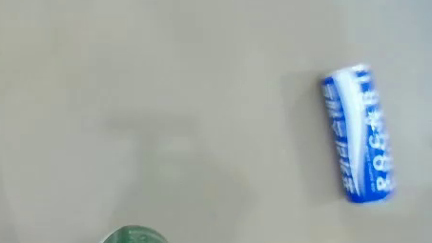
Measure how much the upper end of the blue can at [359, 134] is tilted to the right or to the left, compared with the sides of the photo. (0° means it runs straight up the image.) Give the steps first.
Ends: upper [342, 68]; lower [371, 201]
Result: 12° left
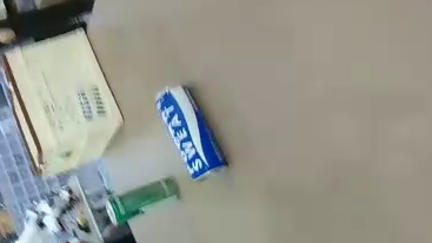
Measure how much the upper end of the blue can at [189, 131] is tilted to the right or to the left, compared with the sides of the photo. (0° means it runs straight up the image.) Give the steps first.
Ends: upper [167, 88]; lower [211, 174]
Result: 27° left
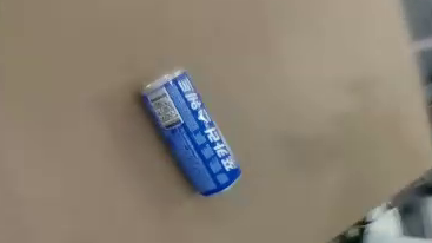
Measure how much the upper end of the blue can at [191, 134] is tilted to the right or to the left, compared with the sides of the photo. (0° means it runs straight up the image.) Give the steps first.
Ends: upper [160, 77]; lower [222, 191]
Result: 28° left
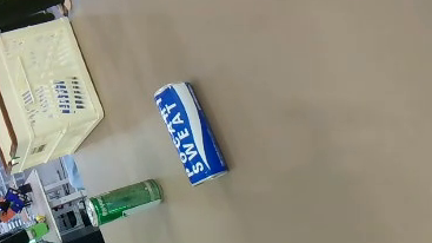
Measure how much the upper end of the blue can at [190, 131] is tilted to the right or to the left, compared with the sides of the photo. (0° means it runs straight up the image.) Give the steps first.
Ends: upper [170, 84]; lower [209, 179]
Result: 22° left
